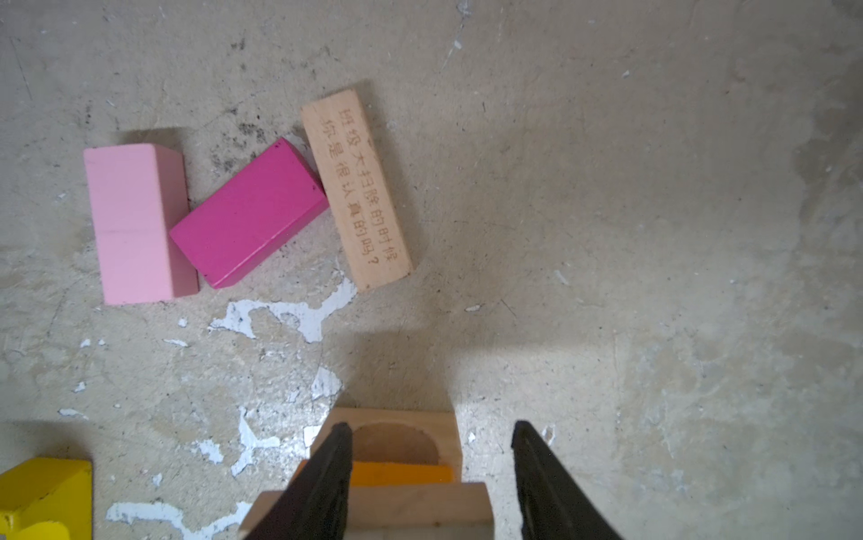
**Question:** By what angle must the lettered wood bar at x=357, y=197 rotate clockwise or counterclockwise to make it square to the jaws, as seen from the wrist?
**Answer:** turn it 18 degrees clockwise

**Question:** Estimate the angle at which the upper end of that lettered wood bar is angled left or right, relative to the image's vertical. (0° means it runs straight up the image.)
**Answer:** 17 degrees left

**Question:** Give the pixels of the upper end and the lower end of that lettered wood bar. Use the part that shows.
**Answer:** x=326, y=94 and x=384, y=285

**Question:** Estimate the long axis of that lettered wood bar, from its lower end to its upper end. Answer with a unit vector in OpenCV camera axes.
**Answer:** [-0.30, -0.95, -0.08]

